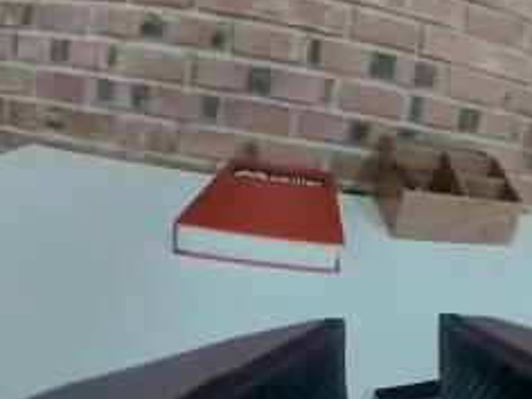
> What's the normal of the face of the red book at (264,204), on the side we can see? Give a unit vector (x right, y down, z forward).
[0.10, -0.92, -0.39]
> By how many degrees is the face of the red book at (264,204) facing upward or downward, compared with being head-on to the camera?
up by 66 deg
